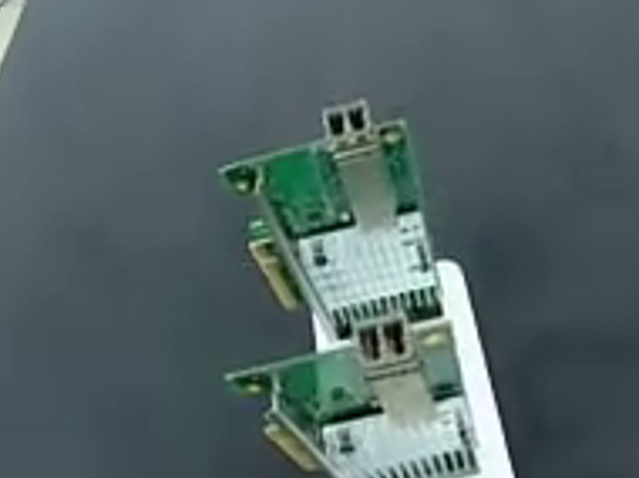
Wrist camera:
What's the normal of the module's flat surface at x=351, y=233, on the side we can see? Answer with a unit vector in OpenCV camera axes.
[0.08, 0.77, -0.63]
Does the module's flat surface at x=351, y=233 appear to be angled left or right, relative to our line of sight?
Right.
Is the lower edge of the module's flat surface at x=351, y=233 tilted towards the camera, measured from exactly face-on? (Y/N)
N
